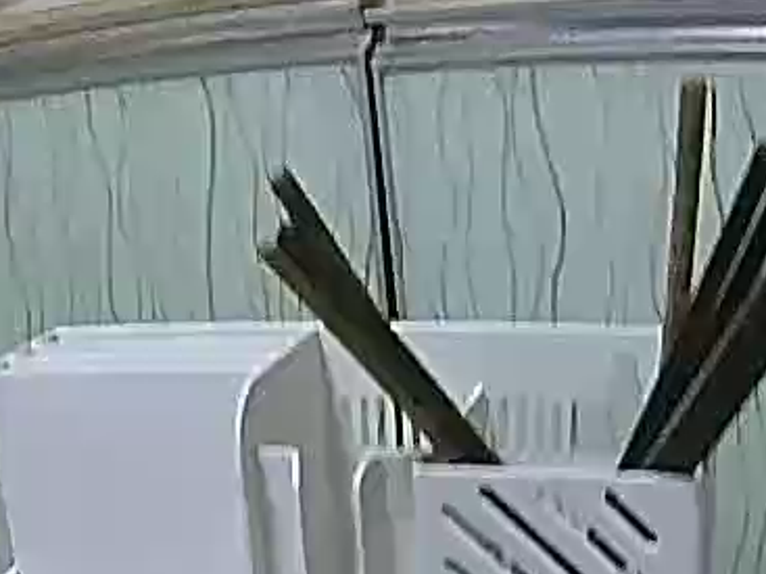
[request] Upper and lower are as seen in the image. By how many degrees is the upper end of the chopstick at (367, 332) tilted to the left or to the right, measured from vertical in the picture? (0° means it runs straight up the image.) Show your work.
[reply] Ends: upper (252, 191); lower (479, 475)
Result: 39° left.
